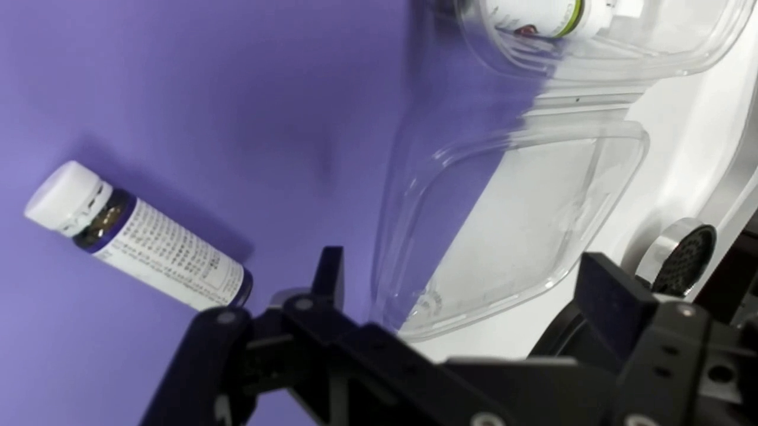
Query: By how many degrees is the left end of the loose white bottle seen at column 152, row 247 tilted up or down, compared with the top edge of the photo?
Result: Up by 30°.
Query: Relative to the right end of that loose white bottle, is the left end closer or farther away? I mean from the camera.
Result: Closer.
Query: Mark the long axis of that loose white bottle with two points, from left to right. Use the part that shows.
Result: column 42, row 183 and column 245, row 301
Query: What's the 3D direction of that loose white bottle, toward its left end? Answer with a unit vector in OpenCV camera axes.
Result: (-0.57, -0.56, -0.60)
